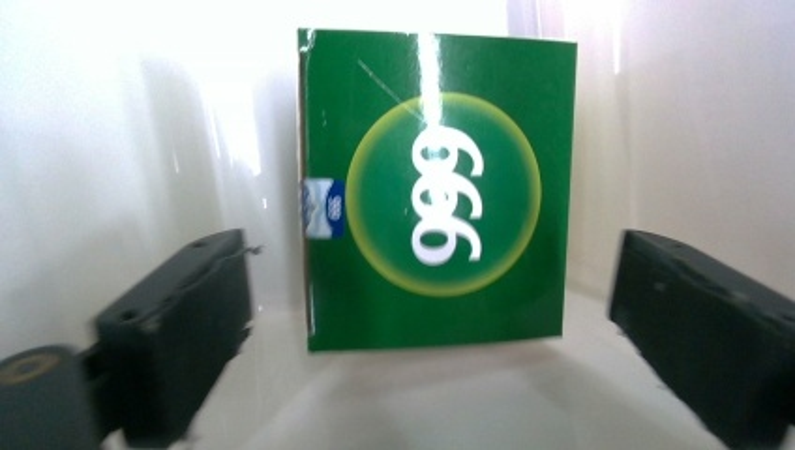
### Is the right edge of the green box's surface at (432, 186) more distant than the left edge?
yes

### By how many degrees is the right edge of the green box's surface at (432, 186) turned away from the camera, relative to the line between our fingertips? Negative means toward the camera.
8

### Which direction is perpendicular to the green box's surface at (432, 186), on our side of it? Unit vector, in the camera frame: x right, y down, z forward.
x=0.15, y=0.13, z=-0.98

